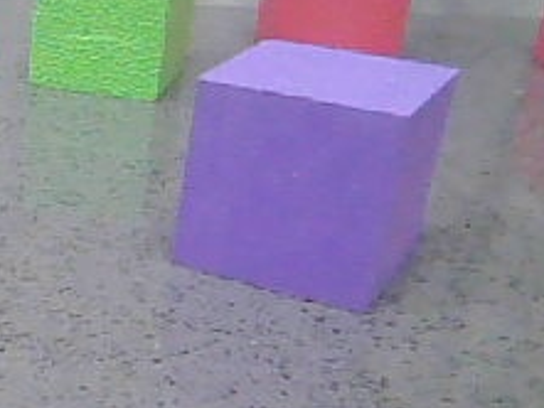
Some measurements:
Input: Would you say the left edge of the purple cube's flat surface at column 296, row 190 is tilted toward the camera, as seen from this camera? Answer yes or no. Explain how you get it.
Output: Normal (right, down, forward): (-0.32, 0.29, -0.90)
Result: No
